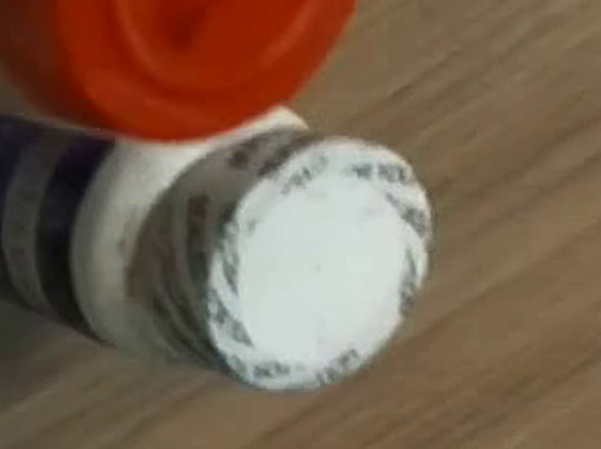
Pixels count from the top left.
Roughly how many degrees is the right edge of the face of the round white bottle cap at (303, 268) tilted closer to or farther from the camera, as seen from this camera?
Farther by 44°.
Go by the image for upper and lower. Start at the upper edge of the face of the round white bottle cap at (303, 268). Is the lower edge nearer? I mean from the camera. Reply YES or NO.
NO
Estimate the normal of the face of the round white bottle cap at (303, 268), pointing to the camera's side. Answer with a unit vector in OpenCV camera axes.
(0.67, 0.23, -0.70)
